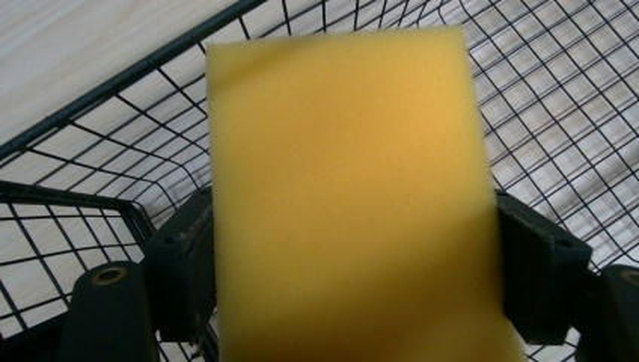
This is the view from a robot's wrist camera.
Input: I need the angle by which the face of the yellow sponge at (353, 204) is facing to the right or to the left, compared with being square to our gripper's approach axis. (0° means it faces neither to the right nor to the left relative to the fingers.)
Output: 3 degrees right
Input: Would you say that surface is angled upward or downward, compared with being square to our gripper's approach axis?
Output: up
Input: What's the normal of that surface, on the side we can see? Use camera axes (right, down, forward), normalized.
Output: x=0.05, y=-0.11, z=-0.99
